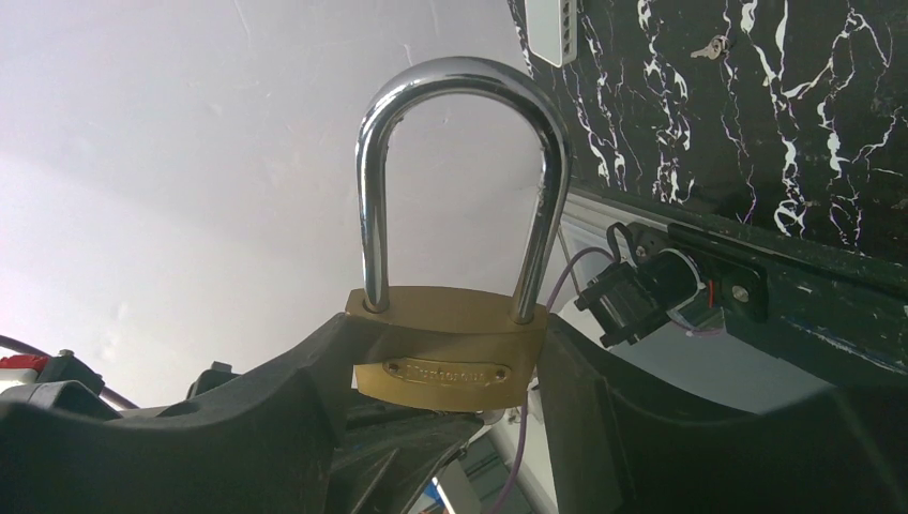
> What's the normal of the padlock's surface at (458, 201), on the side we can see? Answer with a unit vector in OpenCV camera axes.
[0.35, 0.32, -0.88]
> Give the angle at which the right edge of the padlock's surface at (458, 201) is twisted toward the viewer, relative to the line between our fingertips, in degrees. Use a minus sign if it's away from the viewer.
-20
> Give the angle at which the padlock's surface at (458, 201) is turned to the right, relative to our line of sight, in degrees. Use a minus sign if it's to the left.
21
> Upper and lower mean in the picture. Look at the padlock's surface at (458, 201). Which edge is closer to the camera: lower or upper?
upper
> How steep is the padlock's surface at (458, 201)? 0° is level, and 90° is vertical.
90 degrees
